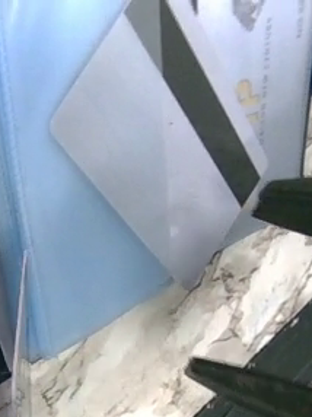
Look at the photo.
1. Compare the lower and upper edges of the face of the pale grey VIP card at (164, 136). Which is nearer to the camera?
The upper edge
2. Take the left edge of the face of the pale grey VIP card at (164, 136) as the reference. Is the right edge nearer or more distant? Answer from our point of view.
More distant
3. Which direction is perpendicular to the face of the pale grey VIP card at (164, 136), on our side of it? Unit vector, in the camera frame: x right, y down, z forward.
[0.73, 0.23, -0.64]
